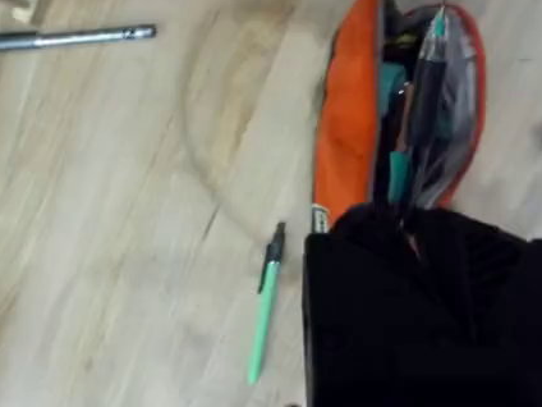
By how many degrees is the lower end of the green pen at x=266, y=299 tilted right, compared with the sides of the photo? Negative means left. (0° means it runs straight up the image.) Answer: -9
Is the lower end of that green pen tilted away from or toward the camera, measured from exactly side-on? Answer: Away from the camera
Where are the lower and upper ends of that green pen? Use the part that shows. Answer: x=253, y=384 and x=278, y=221
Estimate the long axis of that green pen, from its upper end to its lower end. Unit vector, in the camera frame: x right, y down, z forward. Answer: x=-0.15, y=0.97, z=0.21
